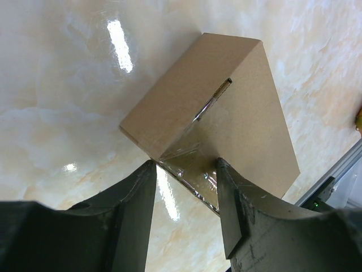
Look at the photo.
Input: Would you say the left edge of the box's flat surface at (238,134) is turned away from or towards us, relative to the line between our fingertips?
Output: towards
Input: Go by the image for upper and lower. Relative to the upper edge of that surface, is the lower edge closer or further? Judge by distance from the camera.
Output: further
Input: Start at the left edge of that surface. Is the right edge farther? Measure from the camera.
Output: yes
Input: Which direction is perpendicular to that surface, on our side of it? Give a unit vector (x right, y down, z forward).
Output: [0.57, 0.37, -0.73]
